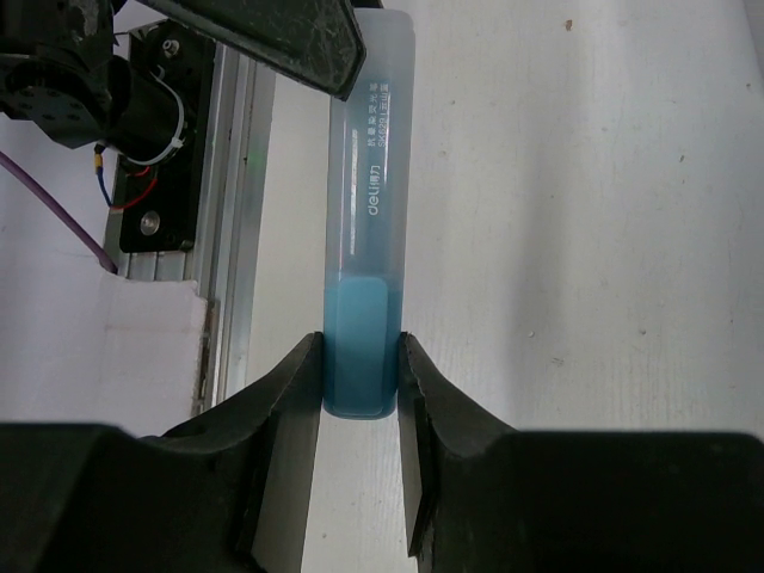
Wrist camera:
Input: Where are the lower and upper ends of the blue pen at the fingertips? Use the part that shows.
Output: (x=357, y=418) and (x=384, y=9)
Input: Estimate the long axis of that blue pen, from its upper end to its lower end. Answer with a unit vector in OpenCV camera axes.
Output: x=-0.07, y=1.00, z=0.05
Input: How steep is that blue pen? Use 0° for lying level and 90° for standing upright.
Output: 10°
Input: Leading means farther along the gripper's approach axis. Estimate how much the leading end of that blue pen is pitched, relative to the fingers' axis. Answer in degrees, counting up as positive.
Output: 43
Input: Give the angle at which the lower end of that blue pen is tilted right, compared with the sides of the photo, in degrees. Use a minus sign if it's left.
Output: -4
